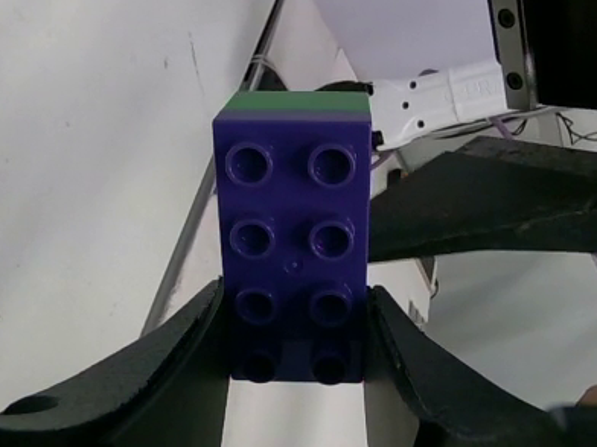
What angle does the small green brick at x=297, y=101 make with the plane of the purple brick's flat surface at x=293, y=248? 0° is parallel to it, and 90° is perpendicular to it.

3°

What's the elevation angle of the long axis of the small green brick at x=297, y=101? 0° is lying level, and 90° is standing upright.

65°

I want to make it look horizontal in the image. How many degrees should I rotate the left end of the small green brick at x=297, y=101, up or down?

turn it down by 1°

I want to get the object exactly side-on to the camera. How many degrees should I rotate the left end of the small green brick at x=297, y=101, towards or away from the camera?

turn it towards the camera by 6°

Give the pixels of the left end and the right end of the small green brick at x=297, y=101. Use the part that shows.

x=224, y=100 and x=369, y=102

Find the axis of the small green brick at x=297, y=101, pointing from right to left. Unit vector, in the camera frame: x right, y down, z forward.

(-1.00, -0.03, 0.09)

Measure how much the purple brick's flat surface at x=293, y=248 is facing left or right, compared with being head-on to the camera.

left by 3°

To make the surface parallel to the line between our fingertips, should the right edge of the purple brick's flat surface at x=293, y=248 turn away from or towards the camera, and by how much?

0°

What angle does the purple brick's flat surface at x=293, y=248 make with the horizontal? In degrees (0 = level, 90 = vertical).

69°

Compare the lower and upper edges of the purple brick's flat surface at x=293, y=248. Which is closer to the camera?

upper

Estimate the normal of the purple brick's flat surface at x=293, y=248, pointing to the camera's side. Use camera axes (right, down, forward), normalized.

(-0.04, 0.36, -0.93)

